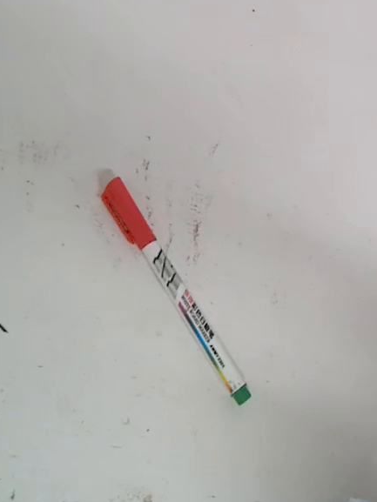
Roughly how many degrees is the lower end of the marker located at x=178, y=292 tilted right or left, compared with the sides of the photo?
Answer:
33° right
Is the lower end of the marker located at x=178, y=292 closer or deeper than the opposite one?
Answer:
closer
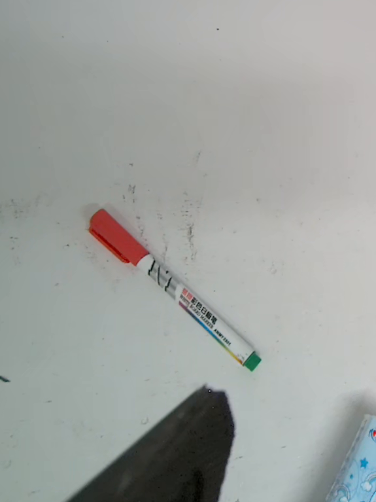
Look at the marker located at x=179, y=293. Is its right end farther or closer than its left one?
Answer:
closer
